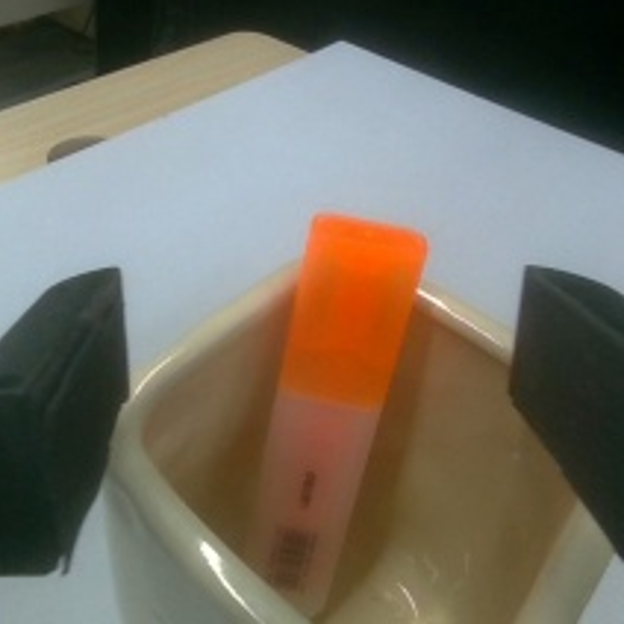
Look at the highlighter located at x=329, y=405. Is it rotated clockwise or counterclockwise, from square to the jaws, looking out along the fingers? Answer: Clockwise
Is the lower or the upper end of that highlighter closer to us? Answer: Upper
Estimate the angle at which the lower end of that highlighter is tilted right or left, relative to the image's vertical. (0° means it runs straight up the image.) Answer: 14° left
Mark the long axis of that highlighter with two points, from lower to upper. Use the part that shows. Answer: x=278, y=605 and x=374, y=222
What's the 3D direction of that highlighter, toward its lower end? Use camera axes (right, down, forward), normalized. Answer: x=-0.19, y=0.87, z=0.46
